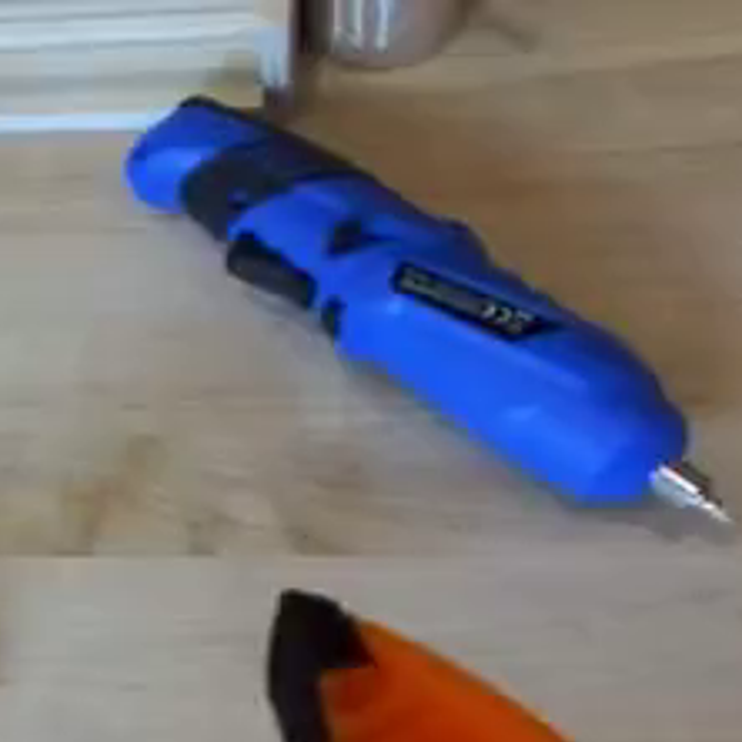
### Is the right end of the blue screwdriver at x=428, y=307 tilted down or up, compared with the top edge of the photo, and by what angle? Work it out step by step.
Ends: right x=727, y=518; left x=155, y=114
Result: down by 35°

